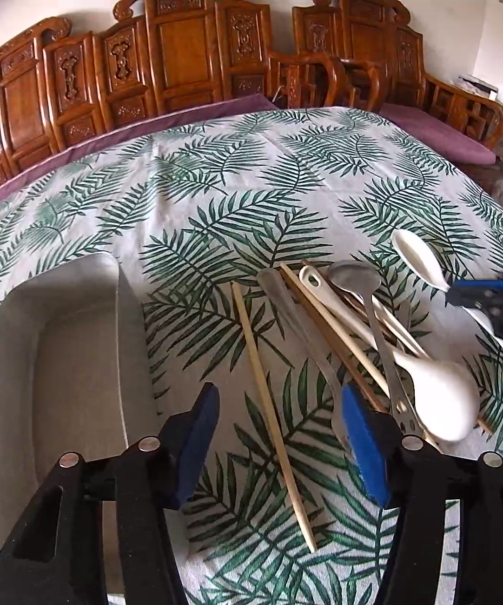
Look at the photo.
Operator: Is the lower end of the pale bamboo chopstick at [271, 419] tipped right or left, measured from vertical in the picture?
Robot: right
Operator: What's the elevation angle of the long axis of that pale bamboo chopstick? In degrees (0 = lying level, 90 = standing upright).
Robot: 1°
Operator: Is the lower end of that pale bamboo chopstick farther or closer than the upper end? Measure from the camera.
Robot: closer
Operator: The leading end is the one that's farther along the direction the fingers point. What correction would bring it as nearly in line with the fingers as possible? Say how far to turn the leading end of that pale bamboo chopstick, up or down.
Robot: turn it down by 41°
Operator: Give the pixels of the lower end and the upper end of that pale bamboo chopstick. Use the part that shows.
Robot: [313, 552] and [235, 282]
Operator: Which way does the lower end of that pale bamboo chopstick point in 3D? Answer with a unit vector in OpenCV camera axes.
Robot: (0.22, 0.77, -0.59)
